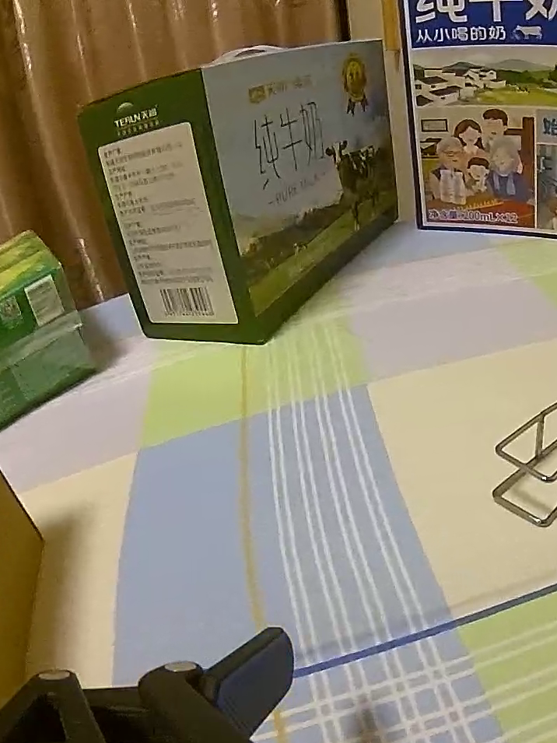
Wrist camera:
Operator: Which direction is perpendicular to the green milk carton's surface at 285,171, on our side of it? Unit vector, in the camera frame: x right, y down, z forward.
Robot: [0.83, 0.09, -0.55]
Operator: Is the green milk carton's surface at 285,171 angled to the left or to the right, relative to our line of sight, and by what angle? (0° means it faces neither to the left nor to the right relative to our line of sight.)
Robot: 57° right
